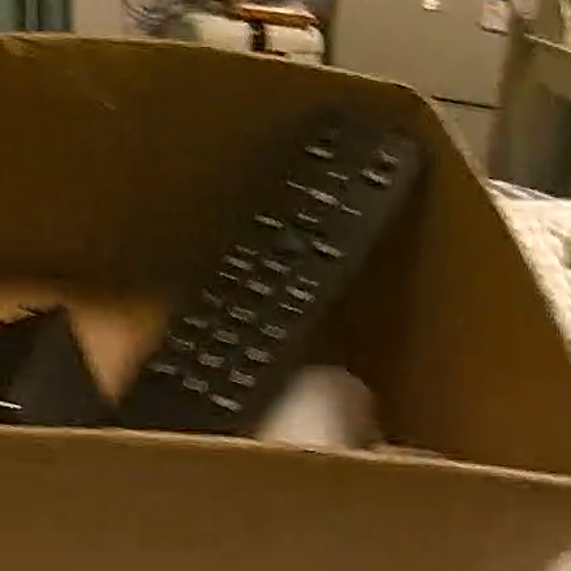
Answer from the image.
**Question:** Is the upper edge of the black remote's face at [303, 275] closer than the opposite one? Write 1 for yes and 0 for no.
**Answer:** 0

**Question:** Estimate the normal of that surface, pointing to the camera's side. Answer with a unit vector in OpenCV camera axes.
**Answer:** [-0.04, -0.44, -0.90]

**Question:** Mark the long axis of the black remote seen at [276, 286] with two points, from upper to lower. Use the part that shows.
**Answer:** [387, 120] and [164, 455]

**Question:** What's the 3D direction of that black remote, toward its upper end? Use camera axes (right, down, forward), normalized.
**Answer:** [0.51, -0.78, 0.36]

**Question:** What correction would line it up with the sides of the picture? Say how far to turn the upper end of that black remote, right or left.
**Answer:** turn it 34° left

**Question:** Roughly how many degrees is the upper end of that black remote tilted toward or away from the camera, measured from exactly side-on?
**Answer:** 22° away

